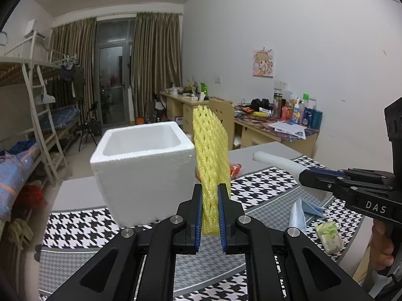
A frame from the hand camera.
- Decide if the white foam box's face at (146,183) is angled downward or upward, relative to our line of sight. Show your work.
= Normal (right, down, forward): (0.36, 0.43, -0.83)
Result: Downward.
